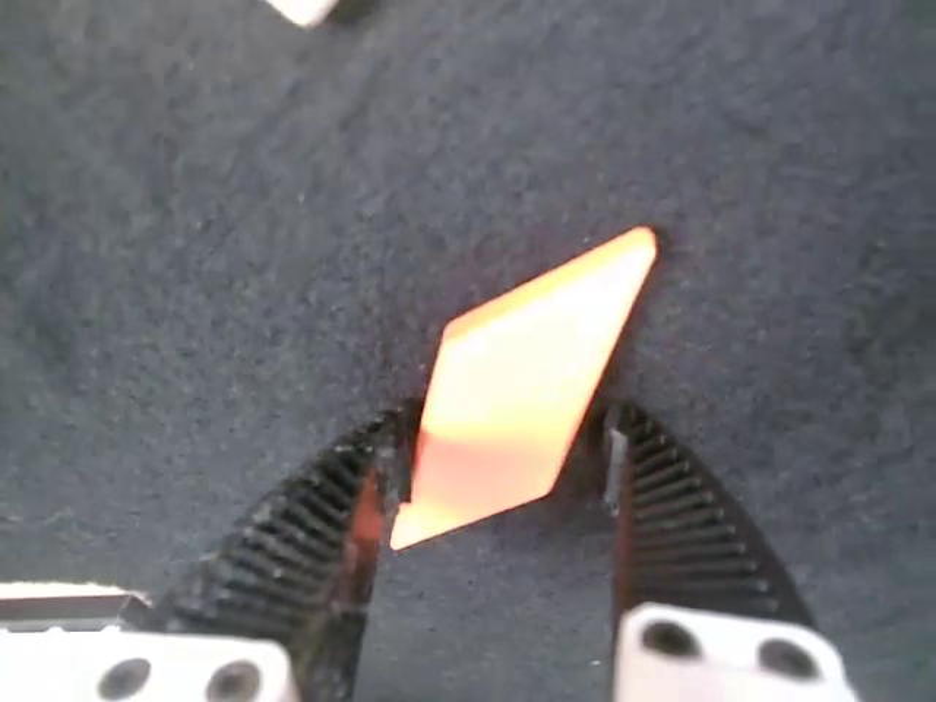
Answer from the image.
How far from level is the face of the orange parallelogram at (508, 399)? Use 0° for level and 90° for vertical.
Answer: 1 degree
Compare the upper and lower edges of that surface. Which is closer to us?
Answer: the upper edge
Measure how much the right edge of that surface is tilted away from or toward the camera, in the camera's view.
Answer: 0 degrees
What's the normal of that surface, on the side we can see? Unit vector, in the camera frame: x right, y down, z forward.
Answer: x=-0.05, y=0.54, z=-0.84
